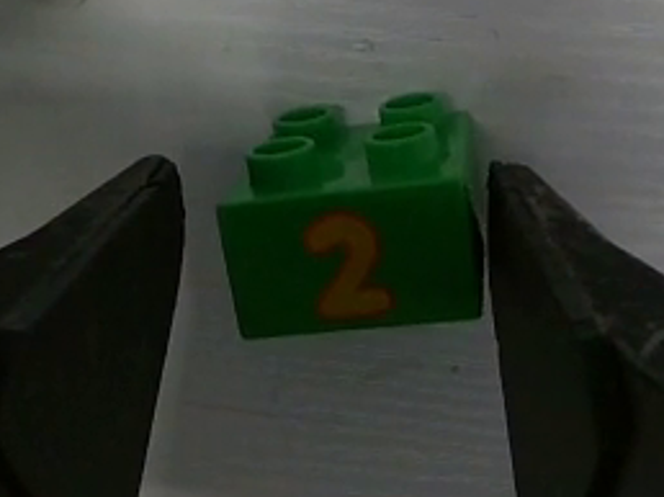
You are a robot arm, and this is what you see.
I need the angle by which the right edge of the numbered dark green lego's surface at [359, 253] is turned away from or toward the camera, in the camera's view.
5° toward the camera
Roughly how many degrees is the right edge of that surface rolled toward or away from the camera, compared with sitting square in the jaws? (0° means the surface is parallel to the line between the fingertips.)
4° toward the camera
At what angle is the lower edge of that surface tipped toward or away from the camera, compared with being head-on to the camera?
29° away from the camera
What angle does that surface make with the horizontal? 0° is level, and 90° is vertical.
6°
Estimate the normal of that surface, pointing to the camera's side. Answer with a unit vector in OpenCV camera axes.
[-0.11, 0.47, -0.87]
